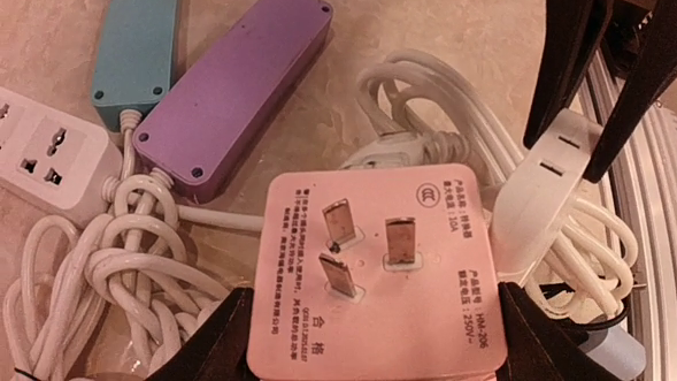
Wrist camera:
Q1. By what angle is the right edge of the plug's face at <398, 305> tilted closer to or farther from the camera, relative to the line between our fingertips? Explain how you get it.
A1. Normal (right, down, forward): x=-0.11, y=-0.57, z=-0.81
Line between the fingertips: x=1.00, y=-0.01, z=-0.08
Result: closer to the camera by 2°

